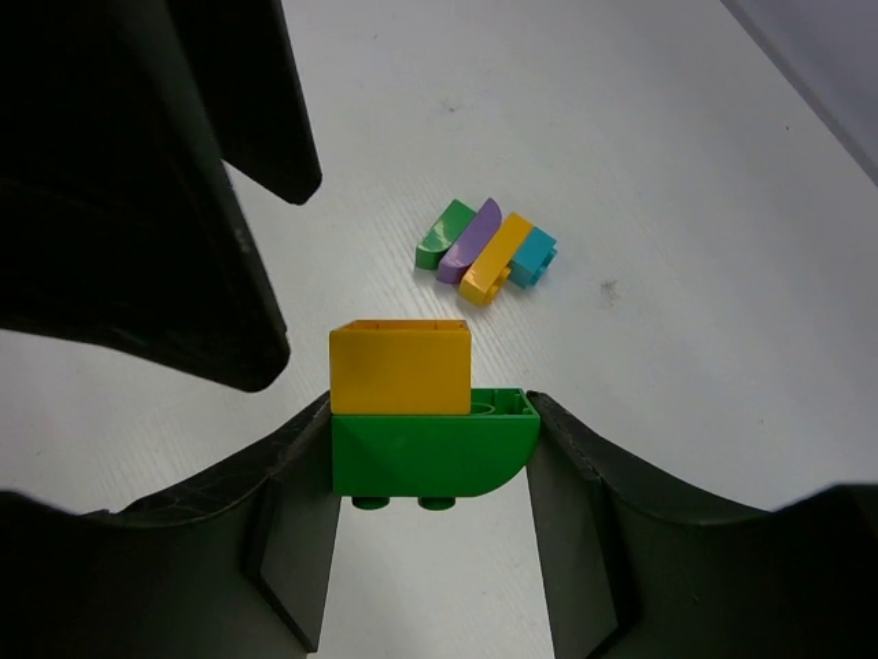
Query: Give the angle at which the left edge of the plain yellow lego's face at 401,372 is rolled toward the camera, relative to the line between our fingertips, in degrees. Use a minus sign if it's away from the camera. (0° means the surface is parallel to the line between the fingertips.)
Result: 0
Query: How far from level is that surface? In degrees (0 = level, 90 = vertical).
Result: 23 degrees
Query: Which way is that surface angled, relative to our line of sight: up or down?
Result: down
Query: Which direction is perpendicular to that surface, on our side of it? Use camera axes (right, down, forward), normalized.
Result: (-0.01, 0.11, -0.99)
